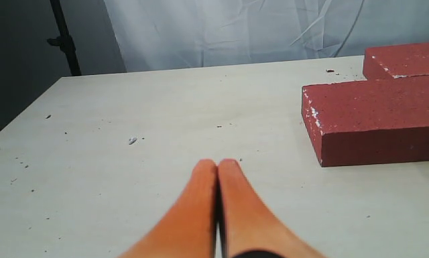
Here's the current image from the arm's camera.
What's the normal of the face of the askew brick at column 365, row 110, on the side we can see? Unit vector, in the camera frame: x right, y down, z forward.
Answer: (-0.11, -0.82, -0.56)
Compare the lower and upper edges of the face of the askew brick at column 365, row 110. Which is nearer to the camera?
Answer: lower
